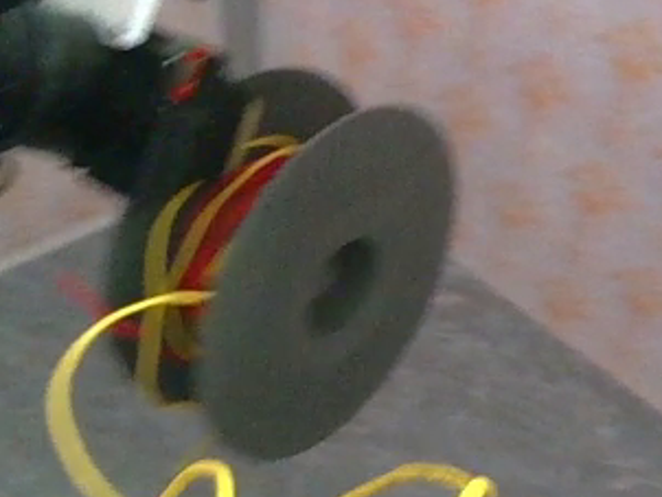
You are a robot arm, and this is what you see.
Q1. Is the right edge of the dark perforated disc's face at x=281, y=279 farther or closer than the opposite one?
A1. farther

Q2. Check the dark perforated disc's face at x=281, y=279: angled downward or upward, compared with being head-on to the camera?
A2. downward

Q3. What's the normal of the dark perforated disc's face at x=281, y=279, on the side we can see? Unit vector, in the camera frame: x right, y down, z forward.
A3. [0.73, 0.37, -0.58]

